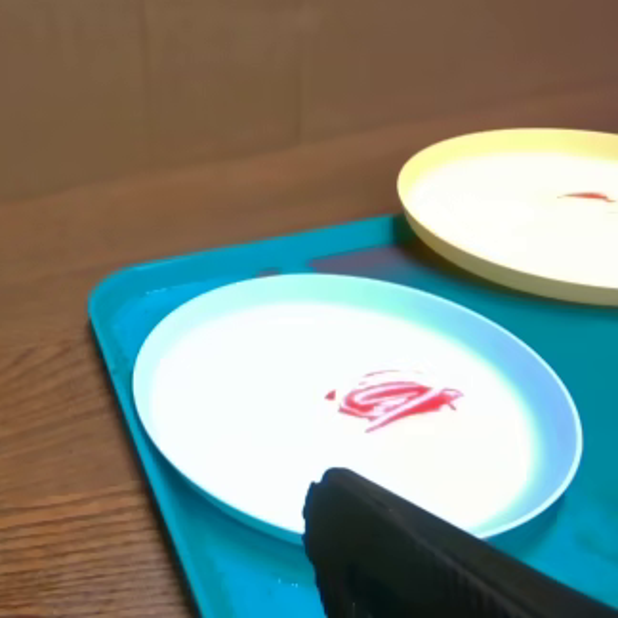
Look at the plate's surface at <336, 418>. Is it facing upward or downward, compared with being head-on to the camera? up
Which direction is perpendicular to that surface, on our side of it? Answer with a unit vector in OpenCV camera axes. x=0.06, y=-0.81, z=-0.58
